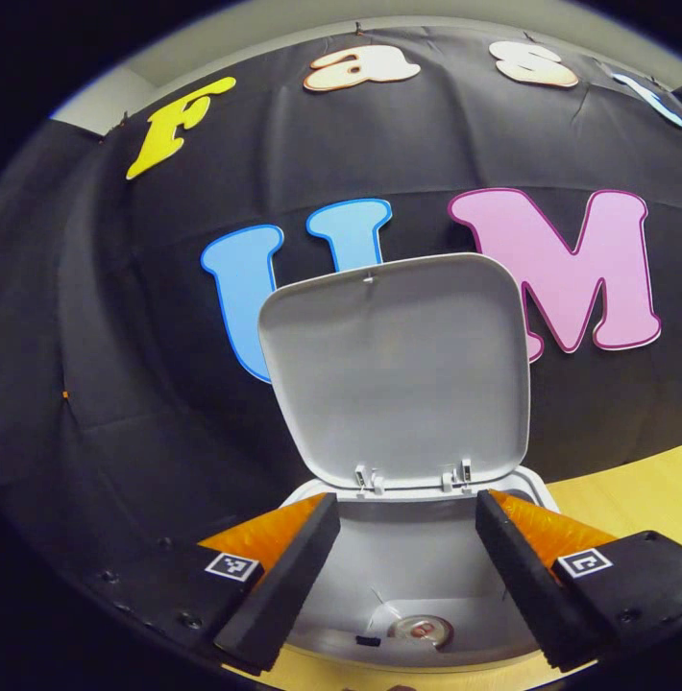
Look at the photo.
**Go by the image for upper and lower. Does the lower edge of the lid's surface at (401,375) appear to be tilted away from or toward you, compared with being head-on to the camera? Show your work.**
Normal (right, down, forward): (-0.29, 0.23, -0.93)
Result: away from me

